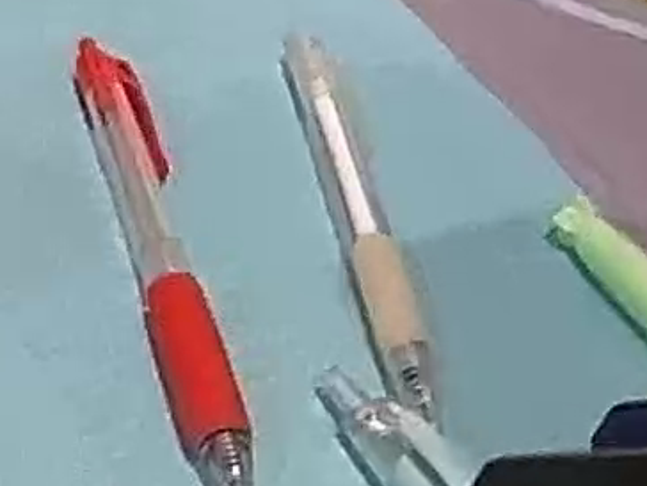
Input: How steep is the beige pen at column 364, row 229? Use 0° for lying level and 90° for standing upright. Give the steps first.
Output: Ends: upper column 298, row 33; lower column 422, row 428
Axis, lower to upper (right, down, forward): x=-0.17, y=-0.66, z=0.73
Up: x=0.24, y=-0.74, z=-0.63
Result: 1 degree.
